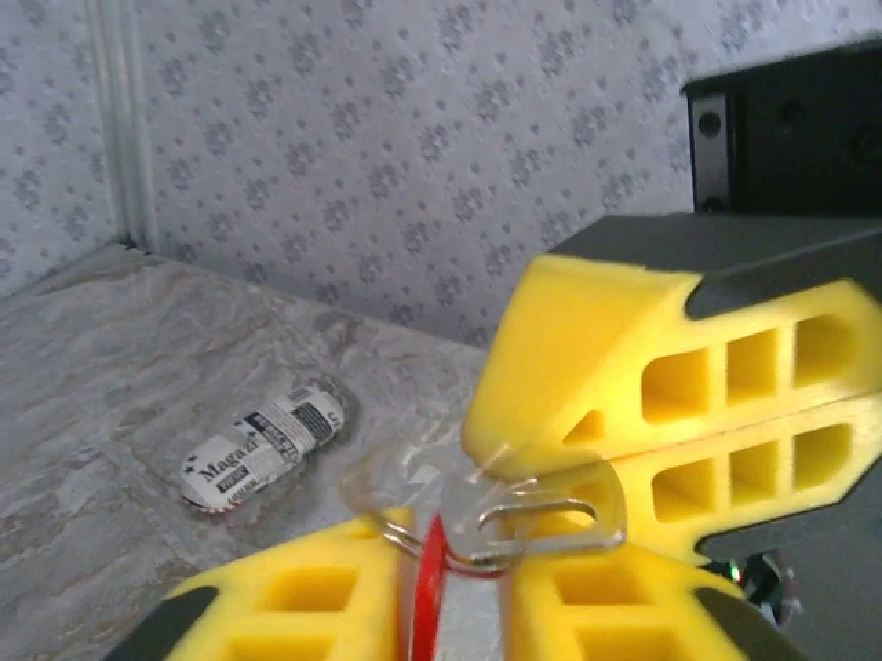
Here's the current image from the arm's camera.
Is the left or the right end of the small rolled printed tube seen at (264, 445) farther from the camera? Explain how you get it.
Ends: left (184, 498); right (337, 398)
Axis, right to left (right, down, forward): [-0.57, 0.38, -0.73]
Result: the right end

